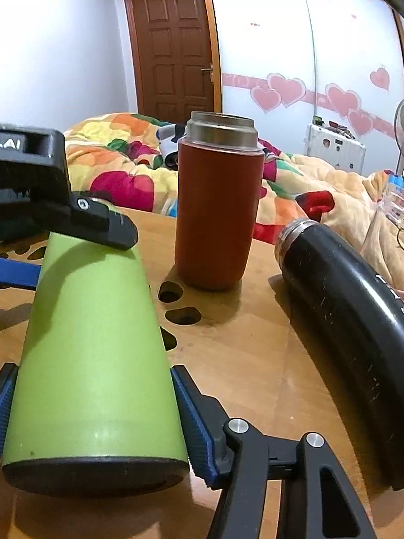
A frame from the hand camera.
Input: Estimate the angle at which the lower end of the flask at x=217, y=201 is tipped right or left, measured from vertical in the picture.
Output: Left by 6°.
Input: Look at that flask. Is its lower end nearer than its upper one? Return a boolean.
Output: False
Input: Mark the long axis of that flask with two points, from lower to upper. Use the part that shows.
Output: x=204, y=290 and x=222, y=113
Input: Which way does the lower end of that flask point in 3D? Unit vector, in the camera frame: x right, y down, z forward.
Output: (-0.14, 0.82, 0.56)
